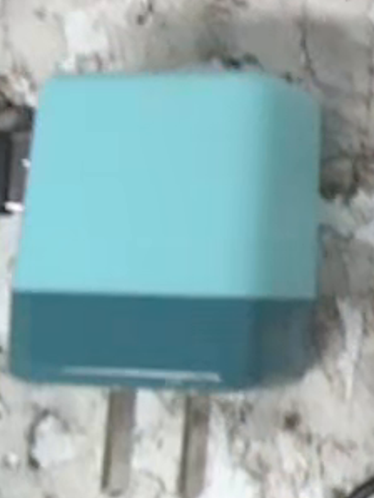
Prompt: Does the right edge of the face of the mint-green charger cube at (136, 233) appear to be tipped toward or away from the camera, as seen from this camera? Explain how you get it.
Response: Normal (right, down, forward): x=-0.42, y=-0.07, z=-0.91
Result: toward

